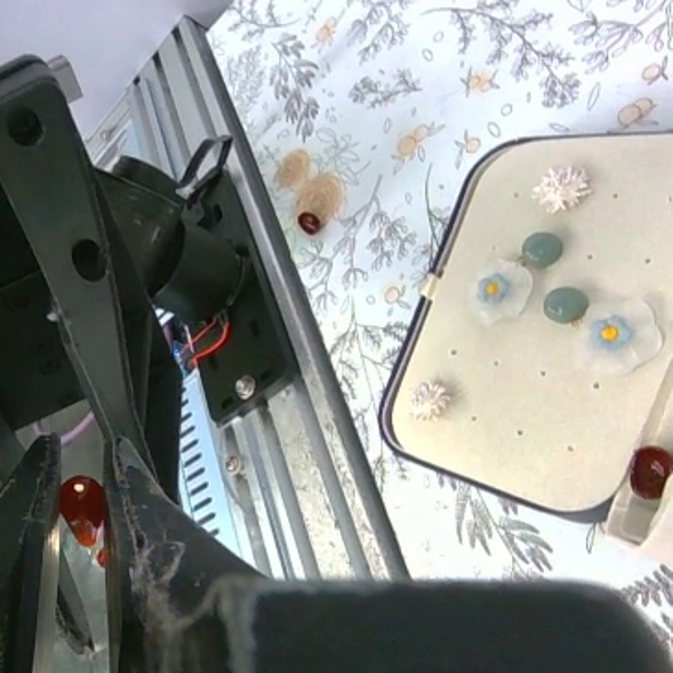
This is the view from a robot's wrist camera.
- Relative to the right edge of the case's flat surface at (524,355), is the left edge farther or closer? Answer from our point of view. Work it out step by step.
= Normal (right, down, forward): x=-0.61, y=-0.30, z=-0.74
Result: Farther
